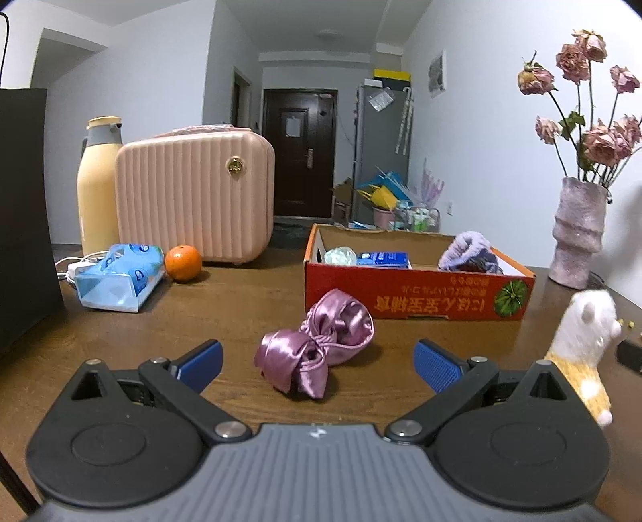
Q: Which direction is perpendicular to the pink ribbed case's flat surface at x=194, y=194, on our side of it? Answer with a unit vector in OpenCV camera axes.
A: x=0.01, y=0.32, z=-0.95
